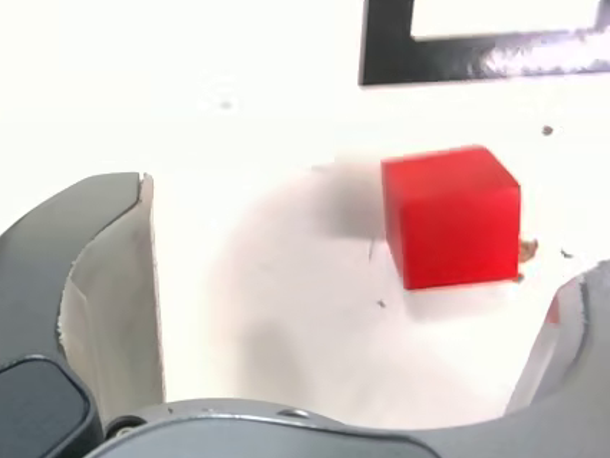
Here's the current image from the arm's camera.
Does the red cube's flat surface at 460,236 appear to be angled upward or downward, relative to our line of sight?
down
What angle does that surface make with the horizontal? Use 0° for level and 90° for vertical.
4 degrees
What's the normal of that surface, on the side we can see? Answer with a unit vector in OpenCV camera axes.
(0.00, 0.44, -0.90)
